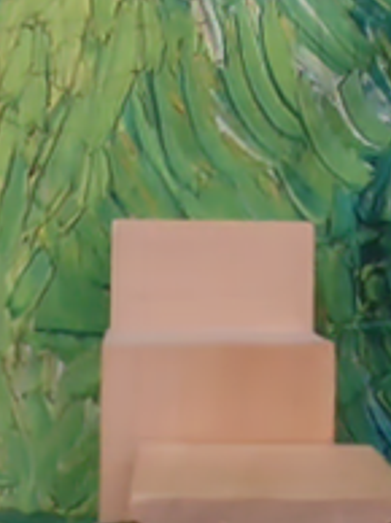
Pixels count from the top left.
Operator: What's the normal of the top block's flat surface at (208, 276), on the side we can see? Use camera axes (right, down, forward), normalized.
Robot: (0.04, -0.09, -0.99)
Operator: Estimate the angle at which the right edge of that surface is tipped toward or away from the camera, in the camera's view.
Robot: 3° away
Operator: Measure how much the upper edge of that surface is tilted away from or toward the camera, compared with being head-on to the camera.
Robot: 5° away
